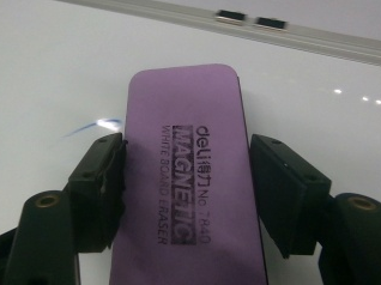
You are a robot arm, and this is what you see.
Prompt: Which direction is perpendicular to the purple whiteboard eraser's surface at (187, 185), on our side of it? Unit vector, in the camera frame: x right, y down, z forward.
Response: [-0.04, -0.39, -0.92]

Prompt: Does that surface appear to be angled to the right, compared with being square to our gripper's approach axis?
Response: no

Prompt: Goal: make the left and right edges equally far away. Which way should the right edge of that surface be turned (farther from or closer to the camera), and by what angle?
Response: turn it farther from the camera by 3 degrees

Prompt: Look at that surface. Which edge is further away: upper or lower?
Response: the upper edge

